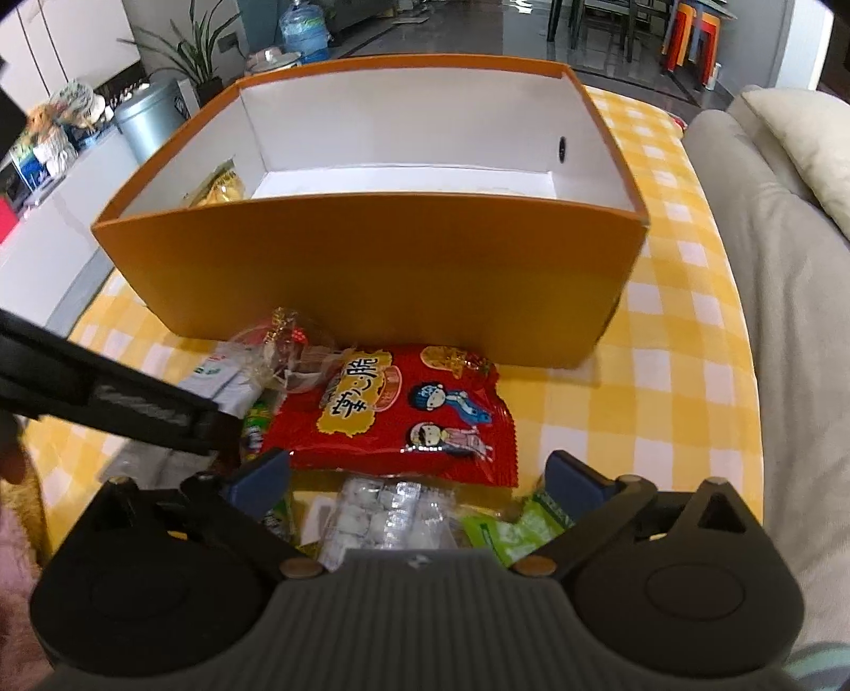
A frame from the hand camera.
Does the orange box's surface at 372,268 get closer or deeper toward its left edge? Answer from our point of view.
Deeper.
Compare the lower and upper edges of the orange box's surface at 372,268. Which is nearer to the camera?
The upper edge.
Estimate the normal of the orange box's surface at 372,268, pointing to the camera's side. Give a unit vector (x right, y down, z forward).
(-0.12, 0.82, -0.56)
